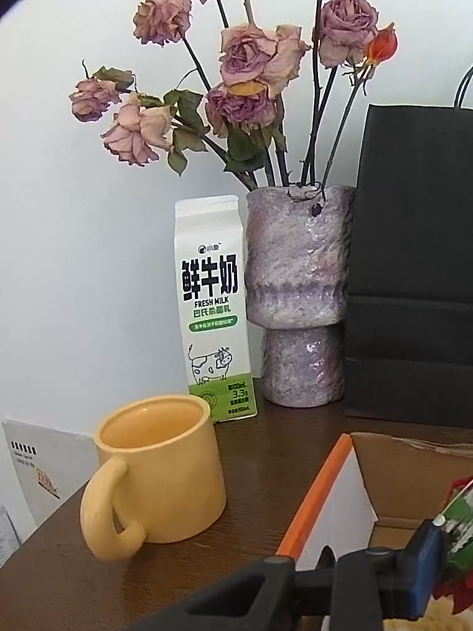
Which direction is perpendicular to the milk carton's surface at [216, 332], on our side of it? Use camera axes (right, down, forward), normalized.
(0.12, 0.16, -0.98)
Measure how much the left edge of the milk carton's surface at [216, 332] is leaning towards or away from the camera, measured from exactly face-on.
4 degrees towards the camera.
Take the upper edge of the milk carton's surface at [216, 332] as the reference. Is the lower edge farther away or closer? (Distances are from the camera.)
Farther away.
